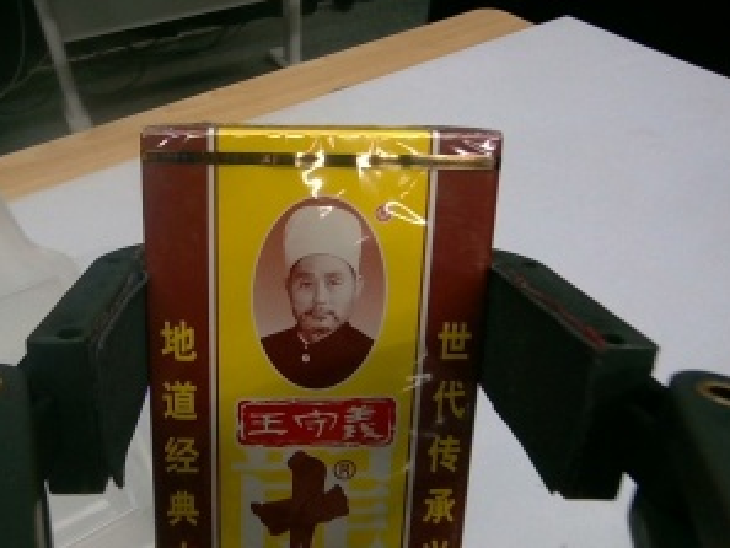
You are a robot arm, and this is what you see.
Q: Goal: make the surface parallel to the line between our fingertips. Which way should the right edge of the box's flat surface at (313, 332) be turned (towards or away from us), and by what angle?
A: 0 deg
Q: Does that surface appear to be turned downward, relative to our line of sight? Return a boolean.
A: true
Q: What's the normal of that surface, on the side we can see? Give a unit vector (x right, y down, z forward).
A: x=0.19, y=0.25, z=-0.95
